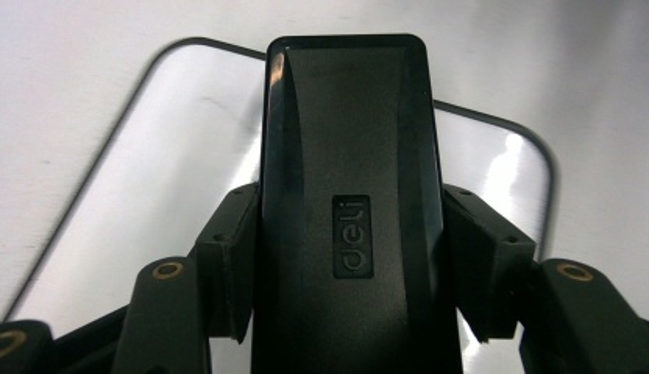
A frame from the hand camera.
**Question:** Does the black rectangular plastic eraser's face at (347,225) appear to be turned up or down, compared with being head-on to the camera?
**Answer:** up

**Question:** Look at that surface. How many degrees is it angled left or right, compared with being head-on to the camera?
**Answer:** 4° right

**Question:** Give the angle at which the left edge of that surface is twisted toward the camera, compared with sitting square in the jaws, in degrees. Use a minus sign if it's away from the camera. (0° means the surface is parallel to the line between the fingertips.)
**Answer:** -1

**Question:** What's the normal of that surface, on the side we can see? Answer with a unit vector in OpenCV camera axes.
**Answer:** x=0.00, y=-0.25, z=-0.97

